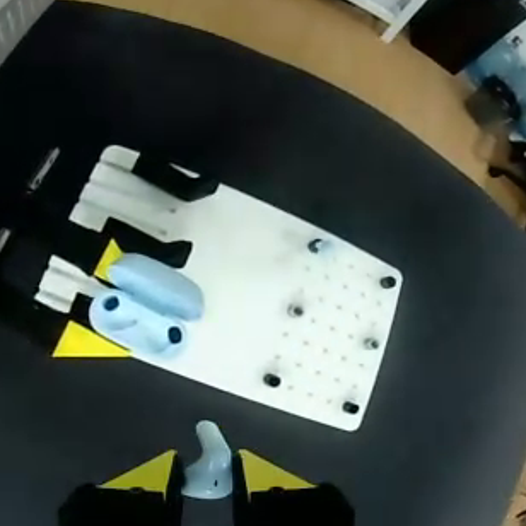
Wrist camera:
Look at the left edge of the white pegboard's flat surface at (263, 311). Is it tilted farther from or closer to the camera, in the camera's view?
closer
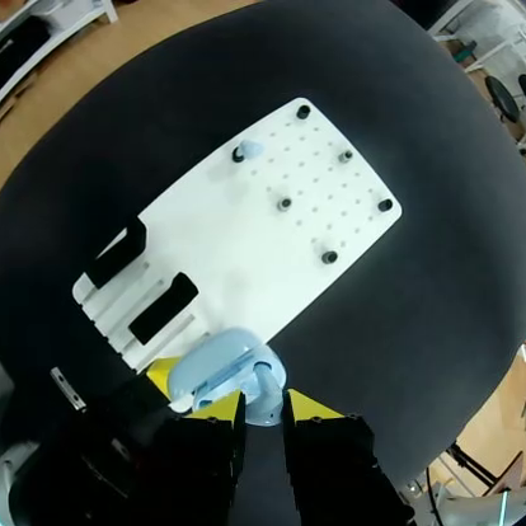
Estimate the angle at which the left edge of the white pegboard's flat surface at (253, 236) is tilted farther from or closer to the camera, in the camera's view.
closer by 5°
